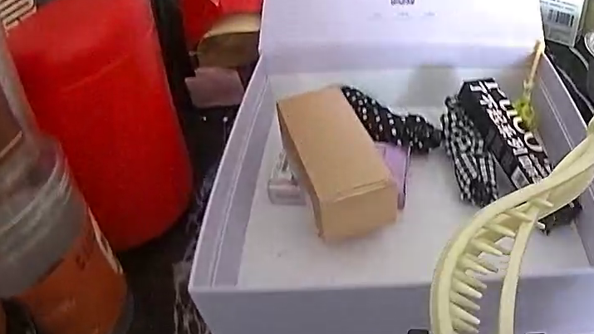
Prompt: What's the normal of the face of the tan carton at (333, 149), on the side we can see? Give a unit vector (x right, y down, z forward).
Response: (-0.13, -0.73, -0.67)

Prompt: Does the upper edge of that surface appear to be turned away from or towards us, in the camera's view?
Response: away

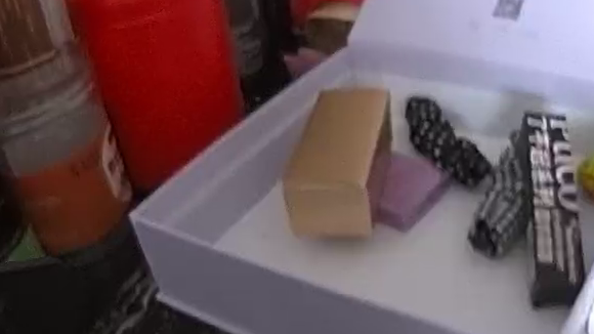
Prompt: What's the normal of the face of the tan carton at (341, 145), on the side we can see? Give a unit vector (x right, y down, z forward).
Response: (-0.16, -0.81, -0.57)

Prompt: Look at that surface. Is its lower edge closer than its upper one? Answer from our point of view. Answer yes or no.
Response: yes

